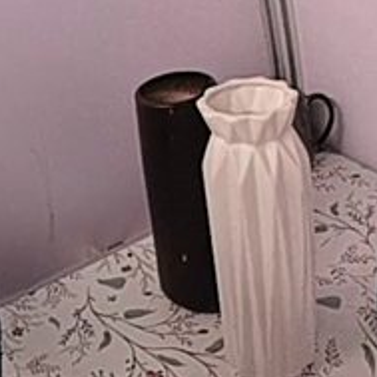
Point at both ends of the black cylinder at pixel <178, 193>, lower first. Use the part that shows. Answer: <190, 314> and <160, 74>
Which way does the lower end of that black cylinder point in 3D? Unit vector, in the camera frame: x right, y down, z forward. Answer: [0.09, 0.88, 0.46]
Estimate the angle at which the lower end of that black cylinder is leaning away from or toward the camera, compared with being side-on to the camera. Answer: 29 degrees away
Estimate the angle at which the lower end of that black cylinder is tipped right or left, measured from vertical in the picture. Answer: 7 degrees right
